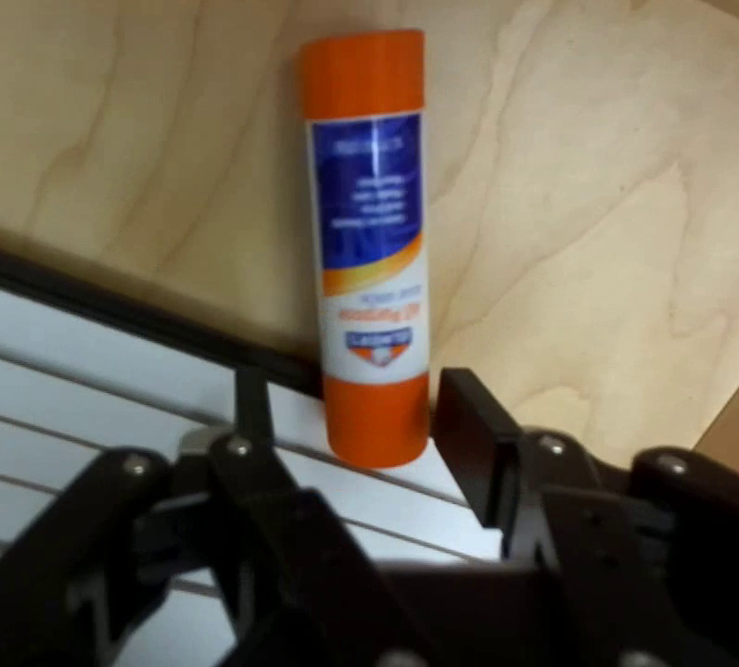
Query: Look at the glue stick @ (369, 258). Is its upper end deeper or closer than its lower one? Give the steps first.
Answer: Ends: upper (354, 33); lower (383, 469)
Axis, lower to upper (right, down, forward): x=-0.06, y=-0.92, z=-0.39
Result: Closer
